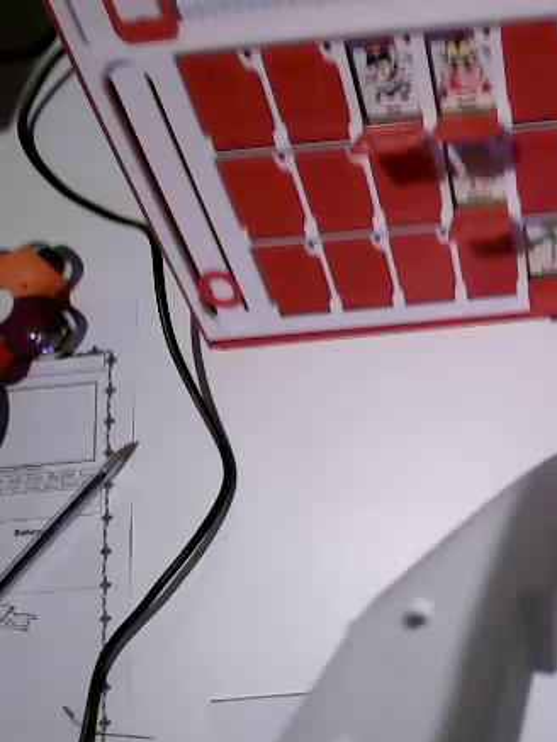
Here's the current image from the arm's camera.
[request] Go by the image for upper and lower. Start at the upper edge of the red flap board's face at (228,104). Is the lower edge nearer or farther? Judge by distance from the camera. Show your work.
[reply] Normal (right, down, forward): (-0.22, 0.60, -0.77)
Result: Farther
